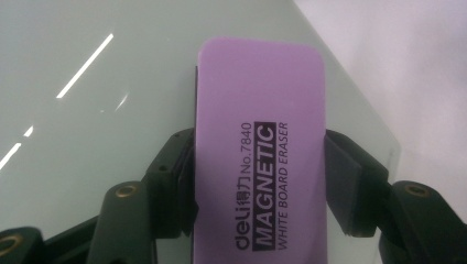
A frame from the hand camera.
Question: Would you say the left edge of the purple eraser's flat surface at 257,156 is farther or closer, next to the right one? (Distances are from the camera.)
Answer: Closer.

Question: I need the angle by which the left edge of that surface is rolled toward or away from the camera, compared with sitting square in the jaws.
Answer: Toward by 7°.

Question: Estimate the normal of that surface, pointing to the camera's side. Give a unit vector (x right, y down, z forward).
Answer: [0.12, -0.05, -0.99]

